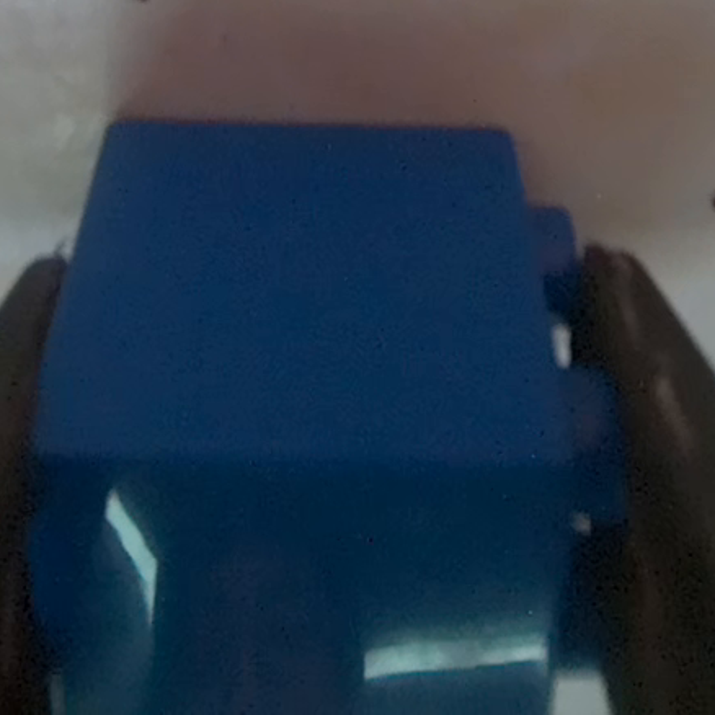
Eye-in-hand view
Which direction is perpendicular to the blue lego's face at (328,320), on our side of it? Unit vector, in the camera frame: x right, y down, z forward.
(0.03, -0.64, -0.76)
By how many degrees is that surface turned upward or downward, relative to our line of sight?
41 degrees upward
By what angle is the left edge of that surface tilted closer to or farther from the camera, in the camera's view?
1 degree closer to the camera
